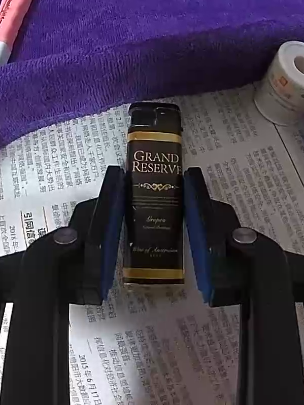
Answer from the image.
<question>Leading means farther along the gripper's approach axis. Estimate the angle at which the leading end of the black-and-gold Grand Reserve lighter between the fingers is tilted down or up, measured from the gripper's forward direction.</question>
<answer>Up by 45 degrees</answer>
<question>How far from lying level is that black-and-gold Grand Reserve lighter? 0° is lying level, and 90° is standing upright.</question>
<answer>1 degree</answer>
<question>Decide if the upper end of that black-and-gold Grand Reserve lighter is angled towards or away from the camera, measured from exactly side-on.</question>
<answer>Away from the camera</answer>
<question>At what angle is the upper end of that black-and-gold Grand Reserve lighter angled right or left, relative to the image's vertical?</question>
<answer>0 degrees</answer>
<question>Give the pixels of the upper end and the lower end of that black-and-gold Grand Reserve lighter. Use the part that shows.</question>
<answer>x=154, y=102 and x=154, y=284</answer>
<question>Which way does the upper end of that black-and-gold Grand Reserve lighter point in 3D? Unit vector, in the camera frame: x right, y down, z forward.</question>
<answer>(0.00, -0.98, 0.19)</answer>
